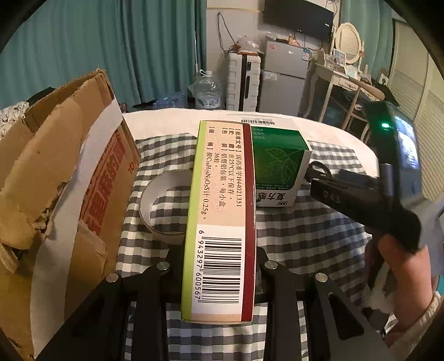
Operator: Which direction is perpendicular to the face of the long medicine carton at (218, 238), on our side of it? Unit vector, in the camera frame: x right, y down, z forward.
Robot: x=0.04, y=-0.43, z=-0.90
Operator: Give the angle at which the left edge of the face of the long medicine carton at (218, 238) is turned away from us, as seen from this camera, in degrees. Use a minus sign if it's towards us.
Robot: -2
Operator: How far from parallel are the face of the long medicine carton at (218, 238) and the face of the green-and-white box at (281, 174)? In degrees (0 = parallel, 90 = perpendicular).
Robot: 66°.
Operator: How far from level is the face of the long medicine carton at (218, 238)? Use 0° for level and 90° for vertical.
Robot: 13°.
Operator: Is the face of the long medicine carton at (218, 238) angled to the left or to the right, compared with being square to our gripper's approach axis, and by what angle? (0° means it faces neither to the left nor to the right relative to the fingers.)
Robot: 0°.
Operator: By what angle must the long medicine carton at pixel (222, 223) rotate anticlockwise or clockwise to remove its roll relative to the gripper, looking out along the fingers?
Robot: Turn it 4° anticlockwise.
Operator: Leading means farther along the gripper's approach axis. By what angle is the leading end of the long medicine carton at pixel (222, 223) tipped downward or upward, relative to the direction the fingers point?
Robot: 53° upward.
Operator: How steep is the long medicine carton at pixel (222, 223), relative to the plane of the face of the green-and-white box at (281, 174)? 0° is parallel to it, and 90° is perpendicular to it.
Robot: 66°.
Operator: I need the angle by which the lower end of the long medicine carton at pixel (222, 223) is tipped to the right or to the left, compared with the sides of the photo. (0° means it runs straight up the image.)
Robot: 3° to the left.
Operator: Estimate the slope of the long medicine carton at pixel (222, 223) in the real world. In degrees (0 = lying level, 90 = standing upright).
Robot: 13°.
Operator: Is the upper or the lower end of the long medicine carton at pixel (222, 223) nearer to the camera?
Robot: The lower end.
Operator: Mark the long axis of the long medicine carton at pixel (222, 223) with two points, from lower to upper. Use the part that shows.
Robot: (216, 325) and (226, 121)
